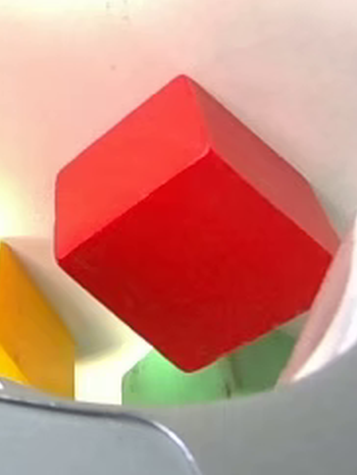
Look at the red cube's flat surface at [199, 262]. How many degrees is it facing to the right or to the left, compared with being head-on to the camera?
9° to the right
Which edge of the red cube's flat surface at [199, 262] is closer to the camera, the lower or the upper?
the upper edge
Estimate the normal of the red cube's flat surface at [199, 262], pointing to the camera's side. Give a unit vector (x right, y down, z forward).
(0.12, 0.53, -0.84)
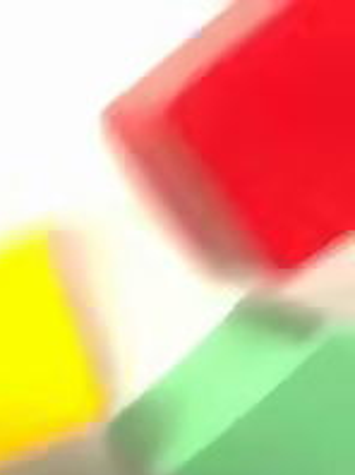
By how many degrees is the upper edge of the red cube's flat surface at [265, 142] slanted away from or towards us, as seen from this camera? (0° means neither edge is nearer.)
2° towards us
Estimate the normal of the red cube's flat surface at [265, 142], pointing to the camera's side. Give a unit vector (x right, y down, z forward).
(0.32, 0.09, -0.94)
